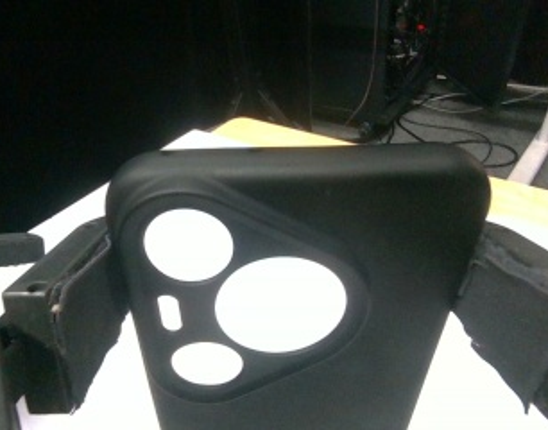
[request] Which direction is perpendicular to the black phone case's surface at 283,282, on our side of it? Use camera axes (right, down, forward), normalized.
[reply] (0.08, 0.43, -0.90)
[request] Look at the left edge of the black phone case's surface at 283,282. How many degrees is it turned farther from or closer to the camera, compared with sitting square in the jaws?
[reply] closer by 1 degree
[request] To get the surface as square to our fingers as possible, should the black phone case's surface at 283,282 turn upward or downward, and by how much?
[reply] turn it up by 7 degrees
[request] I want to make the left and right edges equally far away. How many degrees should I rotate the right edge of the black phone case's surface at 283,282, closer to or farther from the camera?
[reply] turn it closer to the camera by 7 degrees
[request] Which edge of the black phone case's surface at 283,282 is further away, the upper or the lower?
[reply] lower
